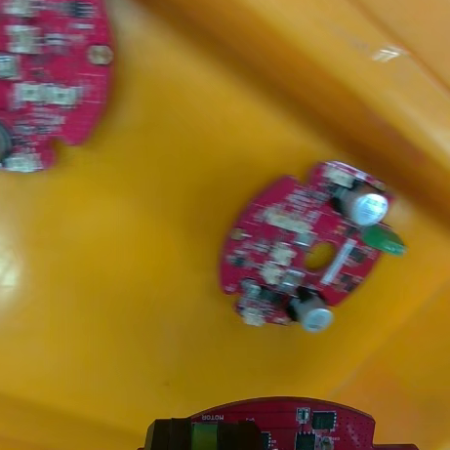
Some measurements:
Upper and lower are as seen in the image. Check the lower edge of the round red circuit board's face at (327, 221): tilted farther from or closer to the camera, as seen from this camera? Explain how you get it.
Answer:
Normal (right, down, forward): (0.30, 0.48, -0.82)
Result: farther from the camera
